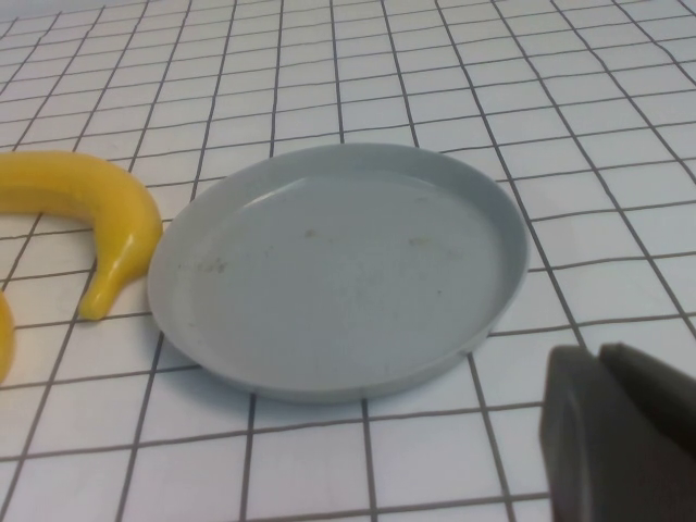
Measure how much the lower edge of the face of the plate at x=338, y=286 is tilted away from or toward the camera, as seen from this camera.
46 degrees toward
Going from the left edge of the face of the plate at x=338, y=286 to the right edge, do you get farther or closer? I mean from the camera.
closer
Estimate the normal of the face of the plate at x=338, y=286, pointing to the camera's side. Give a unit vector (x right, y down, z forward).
(-0.12, -0.74, -0.67)
